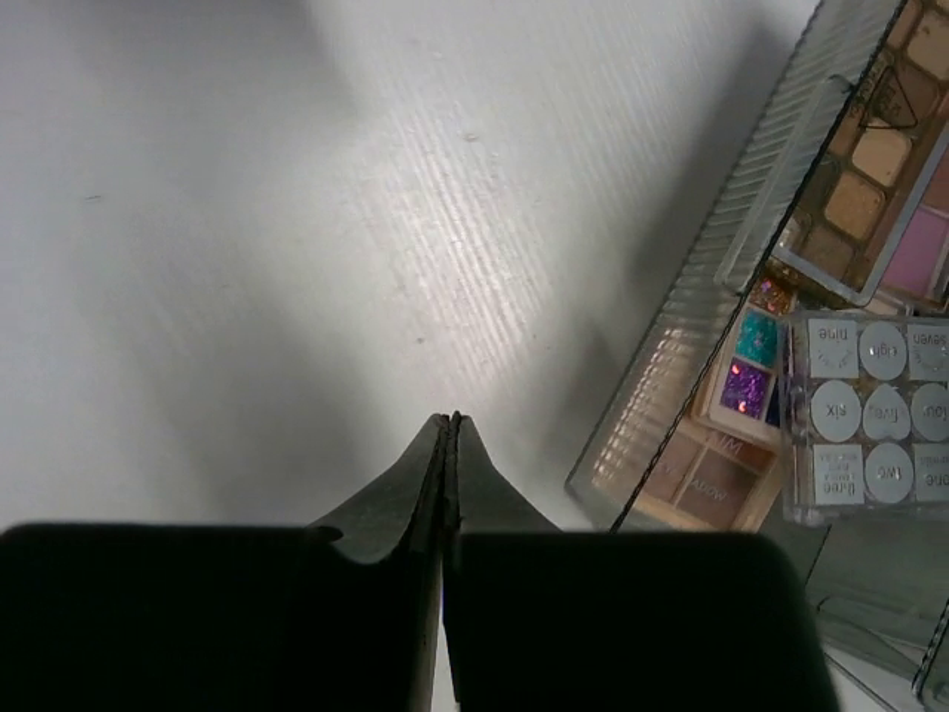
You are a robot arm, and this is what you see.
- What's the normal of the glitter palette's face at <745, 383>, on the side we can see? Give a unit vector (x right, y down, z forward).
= [0.28, -0.07, -0.96]
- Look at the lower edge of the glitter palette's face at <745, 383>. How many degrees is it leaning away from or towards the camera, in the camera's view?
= 2° towards
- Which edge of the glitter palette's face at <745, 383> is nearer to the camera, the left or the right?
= Left
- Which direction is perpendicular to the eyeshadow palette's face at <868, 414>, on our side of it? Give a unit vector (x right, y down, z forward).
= [0.22, -0.10, -0.97]
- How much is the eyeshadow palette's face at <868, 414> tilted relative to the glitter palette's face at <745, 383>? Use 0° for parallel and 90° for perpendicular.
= 4°
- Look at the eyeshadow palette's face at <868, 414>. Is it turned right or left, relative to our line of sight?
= Right
